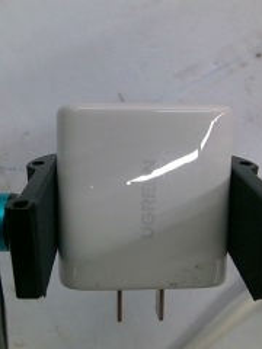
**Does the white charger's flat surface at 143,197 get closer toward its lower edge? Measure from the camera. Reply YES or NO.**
NO

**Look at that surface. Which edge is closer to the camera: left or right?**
the left edge

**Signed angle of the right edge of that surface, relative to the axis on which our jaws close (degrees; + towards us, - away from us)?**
-2

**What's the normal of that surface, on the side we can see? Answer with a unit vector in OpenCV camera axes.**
(0.10, 0.08, -0.99)

